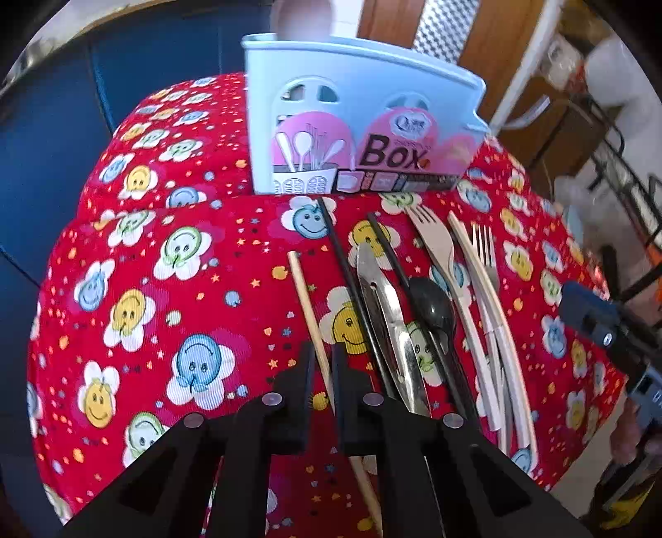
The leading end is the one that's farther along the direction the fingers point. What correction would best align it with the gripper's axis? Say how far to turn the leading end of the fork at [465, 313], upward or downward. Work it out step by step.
Ends: upper [416, 201]; lower [495, 431]
Axis, lower to upper (right, down, forward): [-0.20, -0.86, 0.46]
Fingers: [-0.03, -0.21, 0.98]
Result: turn it down by 49°
